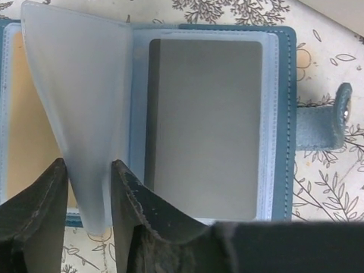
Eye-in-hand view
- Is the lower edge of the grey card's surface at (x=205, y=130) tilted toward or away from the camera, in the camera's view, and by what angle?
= Away by 3 deg.
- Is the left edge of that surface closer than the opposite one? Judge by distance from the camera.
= Yes.
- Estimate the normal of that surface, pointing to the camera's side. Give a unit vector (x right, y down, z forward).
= x=0.25, y=0.08, z=-0.97
